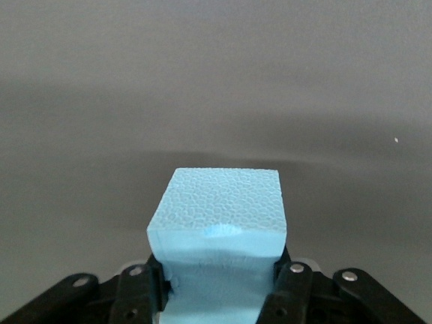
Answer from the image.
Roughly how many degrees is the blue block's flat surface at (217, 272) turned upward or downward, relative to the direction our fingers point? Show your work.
Normal (right, down, forward): x=-0.04, y=0.43, z=-0.90
Fingers: x=0.09, y=-0.14, z=0.99
Result: down by 18°
